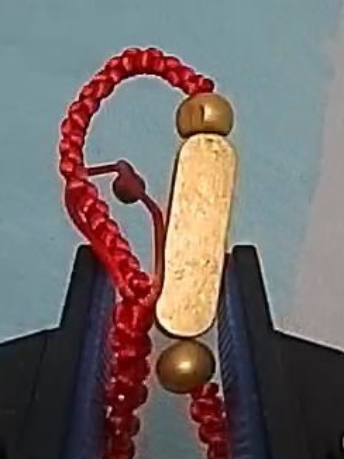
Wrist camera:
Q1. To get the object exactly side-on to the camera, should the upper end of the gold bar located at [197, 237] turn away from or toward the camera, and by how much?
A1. turn it 18 degrees toward the camera

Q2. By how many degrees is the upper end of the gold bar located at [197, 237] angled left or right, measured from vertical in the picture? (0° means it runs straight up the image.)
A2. 7 degrees right

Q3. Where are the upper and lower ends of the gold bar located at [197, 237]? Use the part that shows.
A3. [210, 134] and [183, 339]

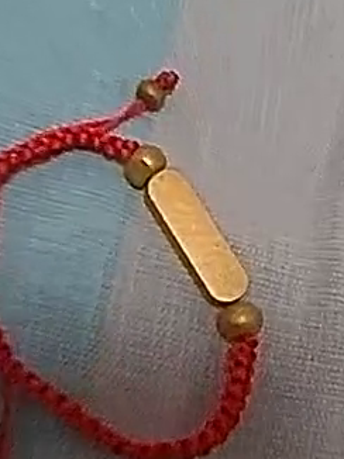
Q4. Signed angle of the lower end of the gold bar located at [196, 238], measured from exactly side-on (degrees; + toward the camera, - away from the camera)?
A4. 10

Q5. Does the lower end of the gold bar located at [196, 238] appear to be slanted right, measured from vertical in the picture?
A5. yes

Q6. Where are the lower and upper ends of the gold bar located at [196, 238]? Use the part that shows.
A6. [237, 302] and [155, 173]

